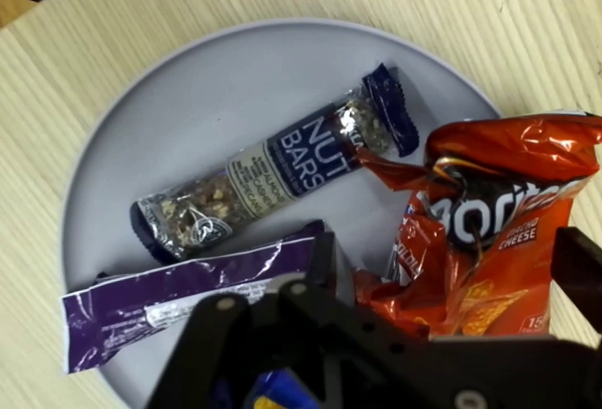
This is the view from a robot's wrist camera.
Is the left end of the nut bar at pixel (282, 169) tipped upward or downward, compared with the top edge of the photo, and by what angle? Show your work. Ends: left (145, 247); right (406, 98)
Result: 30° down
